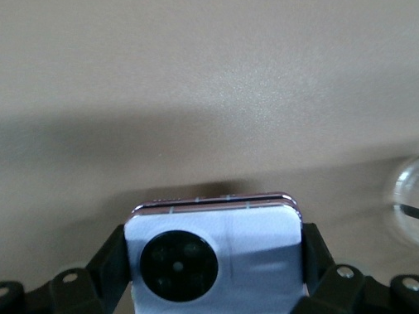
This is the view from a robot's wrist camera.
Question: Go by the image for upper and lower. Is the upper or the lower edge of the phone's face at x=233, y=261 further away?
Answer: the lower edge

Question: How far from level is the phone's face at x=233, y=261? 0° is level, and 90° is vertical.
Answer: 7°

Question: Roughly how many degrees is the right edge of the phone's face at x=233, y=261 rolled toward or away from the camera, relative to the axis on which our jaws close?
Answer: 2° away from the camera

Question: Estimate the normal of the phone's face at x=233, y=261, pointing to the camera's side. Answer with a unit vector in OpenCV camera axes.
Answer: (-0.05, 0.18, -0.98)

